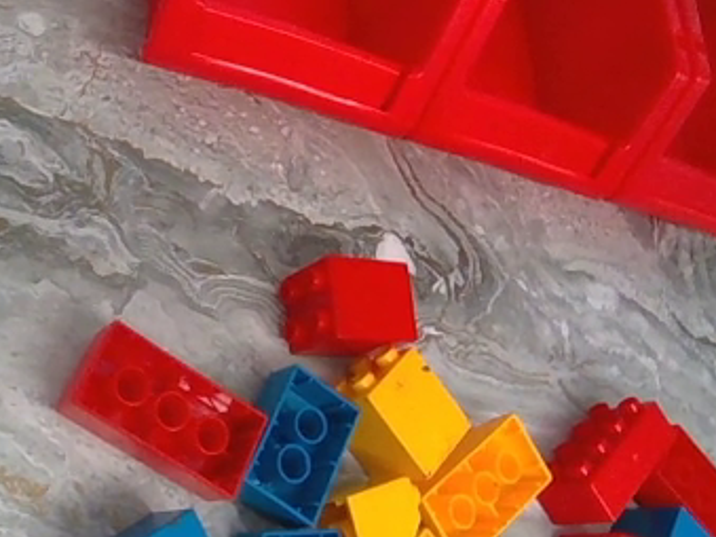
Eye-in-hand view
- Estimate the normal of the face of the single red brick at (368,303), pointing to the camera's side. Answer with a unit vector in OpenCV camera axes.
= x=0.57, y=-0.29, z=-0.77
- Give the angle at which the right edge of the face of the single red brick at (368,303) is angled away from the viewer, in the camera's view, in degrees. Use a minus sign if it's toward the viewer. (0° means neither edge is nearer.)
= 37
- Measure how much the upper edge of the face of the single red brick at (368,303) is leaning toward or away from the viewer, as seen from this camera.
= 18° away
